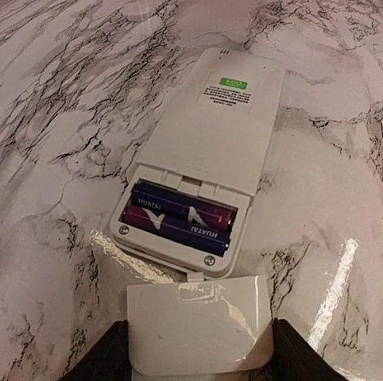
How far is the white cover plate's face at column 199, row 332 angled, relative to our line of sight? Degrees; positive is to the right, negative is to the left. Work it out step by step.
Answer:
Normal (right, down, forward): x=-0.05, y=-0.45, z=-0.89
Result: -2
